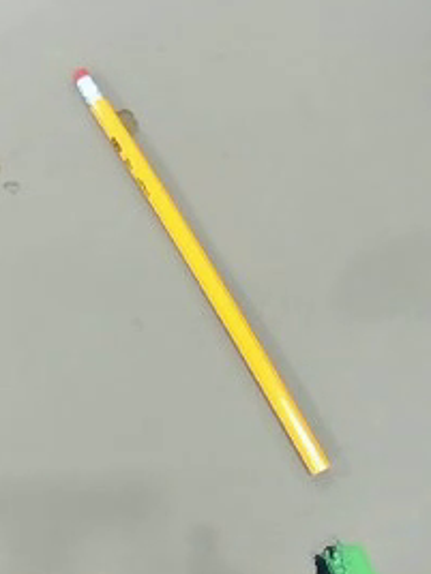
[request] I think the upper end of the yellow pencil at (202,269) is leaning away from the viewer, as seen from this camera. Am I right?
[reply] Yes.
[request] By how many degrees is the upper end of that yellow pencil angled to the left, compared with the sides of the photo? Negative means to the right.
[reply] 31
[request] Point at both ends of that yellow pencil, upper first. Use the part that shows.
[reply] (76,71) and (321,473)
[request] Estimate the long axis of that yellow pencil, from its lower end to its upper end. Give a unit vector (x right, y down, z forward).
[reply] x=-0.51, y=-0.84, z=0.17
